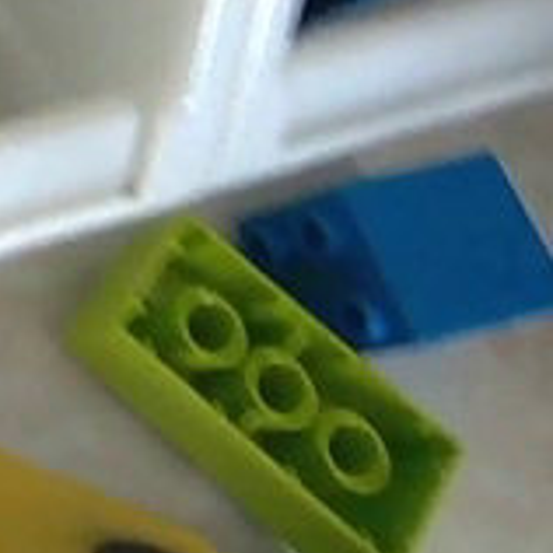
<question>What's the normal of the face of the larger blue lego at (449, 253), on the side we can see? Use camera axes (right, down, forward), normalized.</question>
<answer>x=0.59, y=-0.27, z=-0.76</answer>
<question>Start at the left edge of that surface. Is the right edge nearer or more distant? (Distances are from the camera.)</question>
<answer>More distant</answer>
